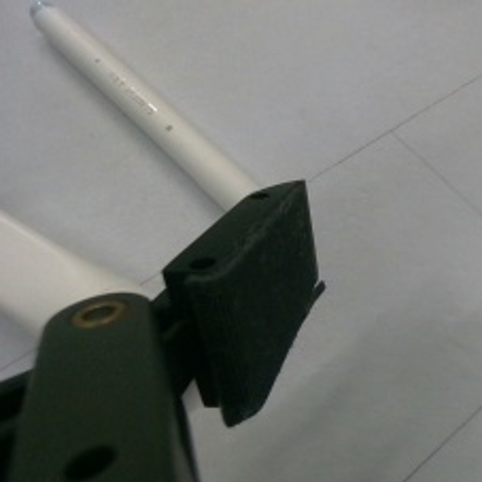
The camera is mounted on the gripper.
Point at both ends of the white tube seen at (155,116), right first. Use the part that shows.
(245,199) and (32,4)
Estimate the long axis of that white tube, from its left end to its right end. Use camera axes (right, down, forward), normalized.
x=0.54, y=0.58, z=-0.62
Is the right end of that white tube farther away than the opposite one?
no
